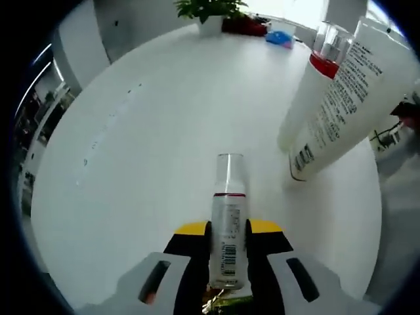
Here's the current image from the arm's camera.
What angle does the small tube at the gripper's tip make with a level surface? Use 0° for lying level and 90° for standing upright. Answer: 9 deg
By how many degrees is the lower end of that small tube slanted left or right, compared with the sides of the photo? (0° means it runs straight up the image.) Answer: 1 deg left
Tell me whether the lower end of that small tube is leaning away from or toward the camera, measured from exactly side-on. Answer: toward
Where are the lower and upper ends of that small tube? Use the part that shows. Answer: (228, 289) and (230, 153)
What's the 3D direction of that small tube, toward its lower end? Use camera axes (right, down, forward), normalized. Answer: x=-0.08, y=0.79, z=-0.60
